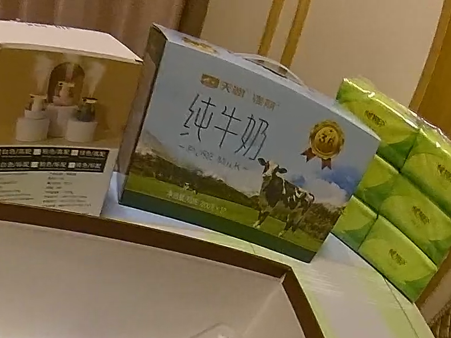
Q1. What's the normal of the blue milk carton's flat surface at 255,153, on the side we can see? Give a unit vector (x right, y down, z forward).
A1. [0.23, 0.43, -0.88]

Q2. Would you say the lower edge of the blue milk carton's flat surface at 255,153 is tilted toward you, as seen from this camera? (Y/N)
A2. N

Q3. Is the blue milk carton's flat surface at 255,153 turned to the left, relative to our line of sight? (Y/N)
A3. N

